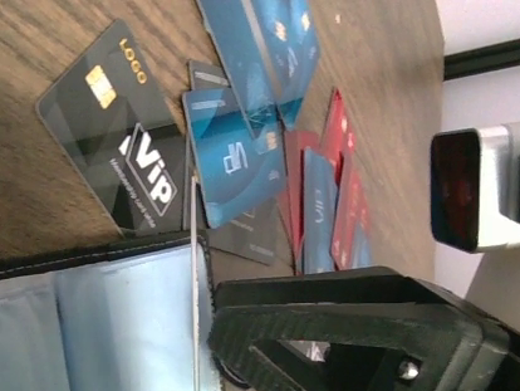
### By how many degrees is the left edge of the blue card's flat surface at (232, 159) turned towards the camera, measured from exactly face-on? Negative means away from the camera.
62

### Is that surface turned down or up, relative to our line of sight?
Up.

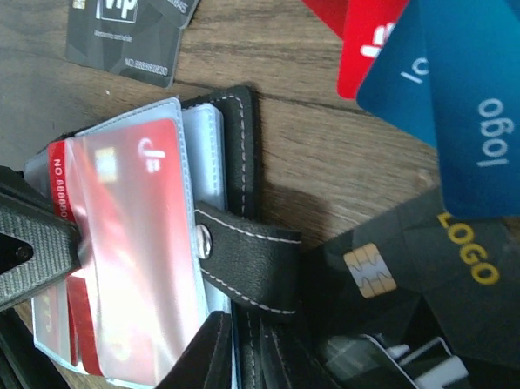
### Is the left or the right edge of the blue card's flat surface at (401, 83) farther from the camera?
Left.

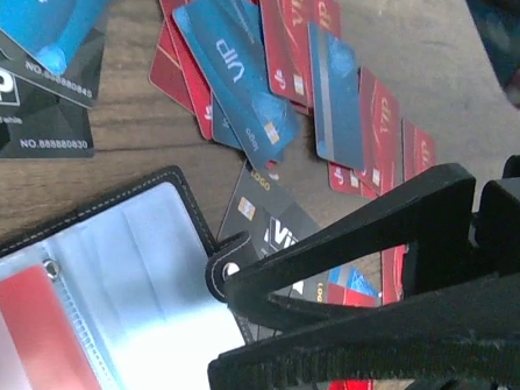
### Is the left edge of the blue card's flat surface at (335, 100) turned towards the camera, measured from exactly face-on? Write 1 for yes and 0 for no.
1

